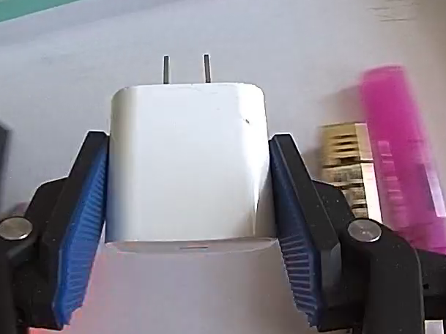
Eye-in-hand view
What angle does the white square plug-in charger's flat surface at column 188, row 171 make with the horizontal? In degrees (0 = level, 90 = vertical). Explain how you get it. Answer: Normal (right, down, forward): x=0.05, y=-0.27, z=-0.96
Up: x=-0.15, y=-0.34, z=-0.93
Result: 12°.
